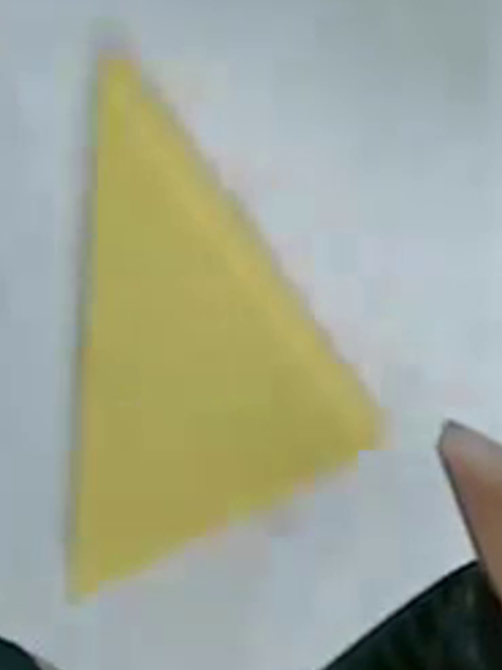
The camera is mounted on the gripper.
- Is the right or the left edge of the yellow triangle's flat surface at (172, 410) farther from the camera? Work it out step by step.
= Normal (right, down, forward): x=-0.35, y=0.39, z=-0.85
Result: The left edge
